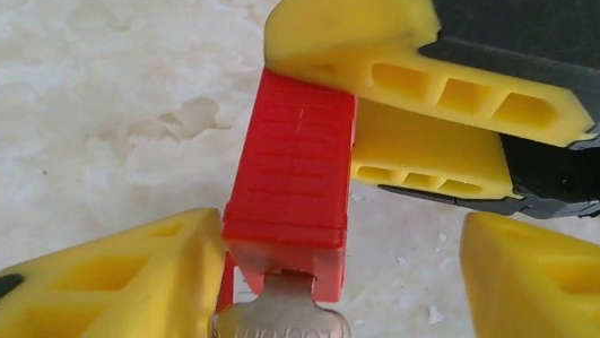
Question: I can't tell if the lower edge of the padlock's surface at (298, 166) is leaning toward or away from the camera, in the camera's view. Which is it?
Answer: toward the camera

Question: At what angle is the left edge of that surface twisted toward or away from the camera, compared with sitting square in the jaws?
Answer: toward the camera by 2 degrees

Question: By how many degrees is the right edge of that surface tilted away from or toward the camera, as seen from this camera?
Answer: toward the camera by 2 degrees

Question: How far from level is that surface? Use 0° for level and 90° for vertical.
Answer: 29 degrees

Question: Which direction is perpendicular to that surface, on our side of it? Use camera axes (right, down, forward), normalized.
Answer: (-0.03, -0.45, -0.89)

